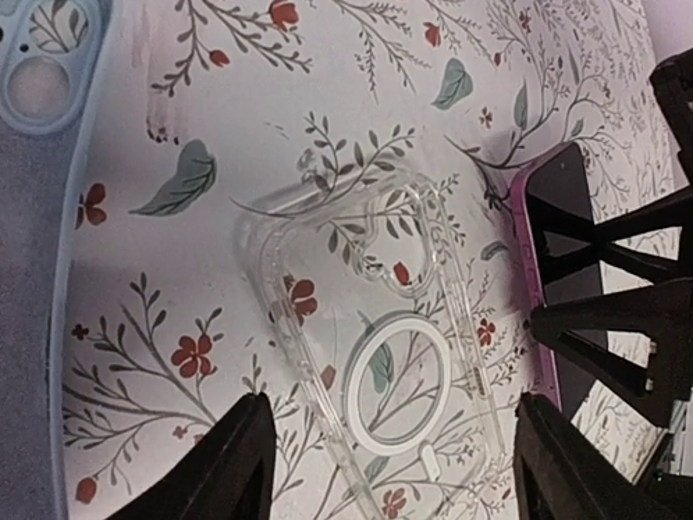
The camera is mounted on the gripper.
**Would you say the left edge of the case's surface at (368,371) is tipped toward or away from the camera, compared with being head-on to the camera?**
toward the camera

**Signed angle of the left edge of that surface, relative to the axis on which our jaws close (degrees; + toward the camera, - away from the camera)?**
45

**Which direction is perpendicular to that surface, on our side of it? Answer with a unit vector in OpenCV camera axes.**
(0.63, 0.01, -0.78)

